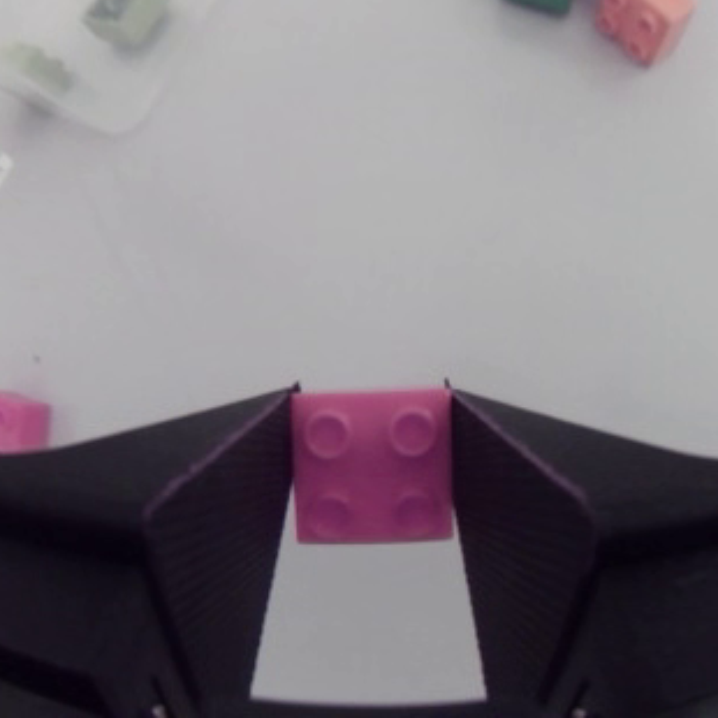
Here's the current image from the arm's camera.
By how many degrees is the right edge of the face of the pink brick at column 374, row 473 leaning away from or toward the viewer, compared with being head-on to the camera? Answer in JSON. {"direction": "toward", "degrees": 1}
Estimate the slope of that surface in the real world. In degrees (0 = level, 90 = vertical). 10°.
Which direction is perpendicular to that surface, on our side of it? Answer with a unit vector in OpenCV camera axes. x=-0.05, y=0.03, z=-1.00
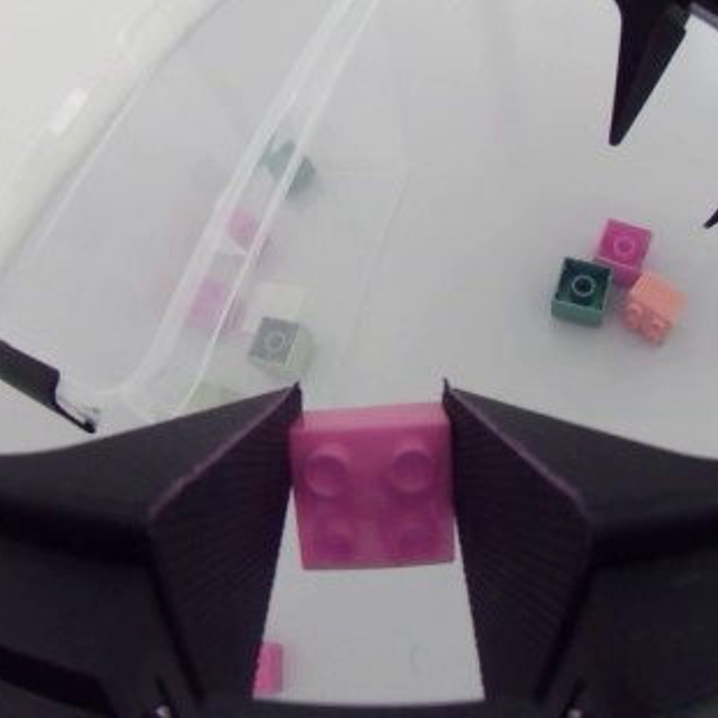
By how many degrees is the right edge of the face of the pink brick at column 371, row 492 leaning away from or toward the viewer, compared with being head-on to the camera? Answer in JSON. {"direction": "toward", "degrees": 1}
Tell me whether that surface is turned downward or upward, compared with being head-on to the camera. Down.
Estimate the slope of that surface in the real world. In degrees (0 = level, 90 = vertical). 33°.
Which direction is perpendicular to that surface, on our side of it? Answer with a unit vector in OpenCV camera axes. x=-0.04, y=0.14, z=-0.99
